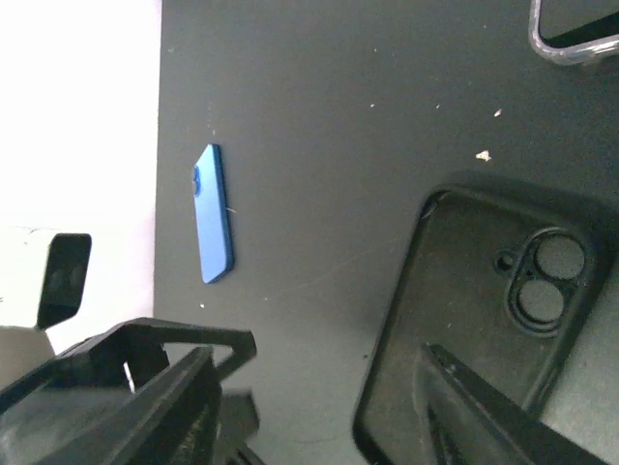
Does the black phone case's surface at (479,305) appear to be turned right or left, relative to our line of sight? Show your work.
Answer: Normal (right, down, forward): (-0.82, -0.03, -0.58)
Result: Left
